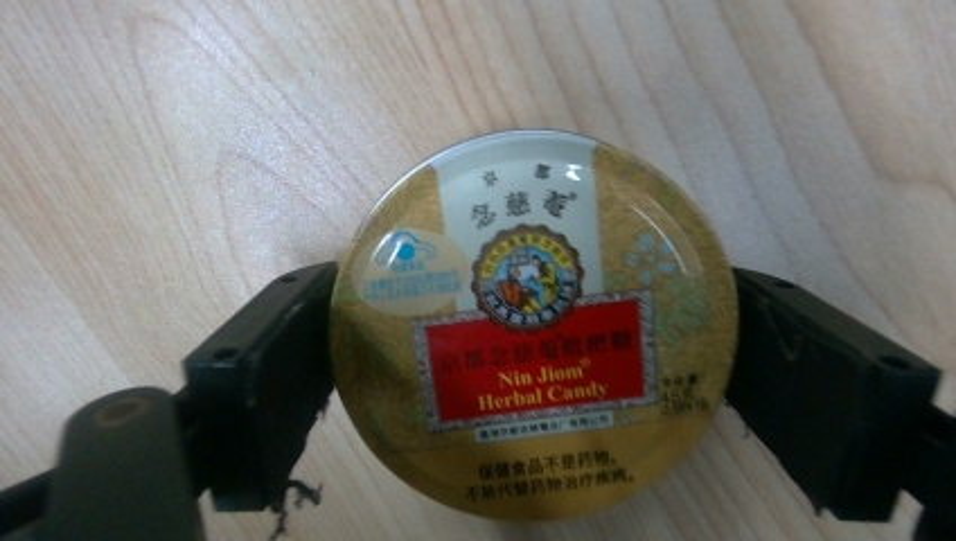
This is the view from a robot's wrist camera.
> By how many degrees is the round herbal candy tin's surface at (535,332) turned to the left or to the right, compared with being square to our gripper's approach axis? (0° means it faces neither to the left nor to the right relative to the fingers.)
0°
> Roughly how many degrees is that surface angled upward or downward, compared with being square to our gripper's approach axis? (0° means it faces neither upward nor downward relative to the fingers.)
5° up
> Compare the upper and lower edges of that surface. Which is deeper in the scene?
lower
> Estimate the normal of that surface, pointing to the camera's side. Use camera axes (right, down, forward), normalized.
x=0.01, y=0.23, z=-0.97
